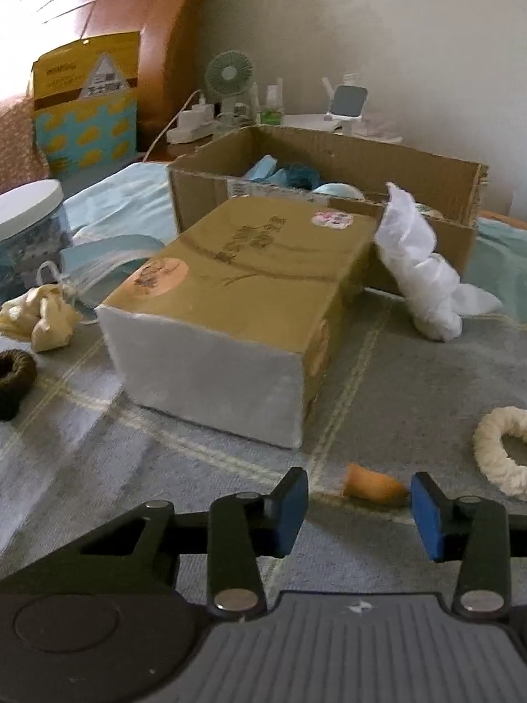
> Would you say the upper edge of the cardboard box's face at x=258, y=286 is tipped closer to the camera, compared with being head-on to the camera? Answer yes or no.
no
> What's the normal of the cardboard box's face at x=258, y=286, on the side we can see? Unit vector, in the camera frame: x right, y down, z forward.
[-0.03, -0.72, -0.69]
